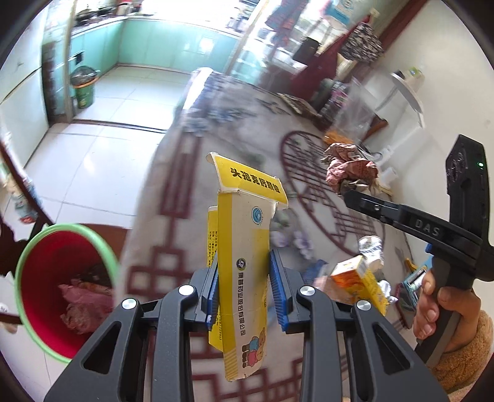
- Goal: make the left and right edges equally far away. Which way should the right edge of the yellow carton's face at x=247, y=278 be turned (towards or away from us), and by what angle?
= Turn it 43° towards us.
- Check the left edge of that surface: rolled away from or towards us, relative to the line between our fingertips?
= Towards us.
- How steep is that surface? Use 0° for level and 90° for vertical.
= 25°.
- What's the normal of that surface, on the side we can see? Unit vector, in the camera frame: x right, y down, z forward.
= [0.67, -0.18, -0.72]
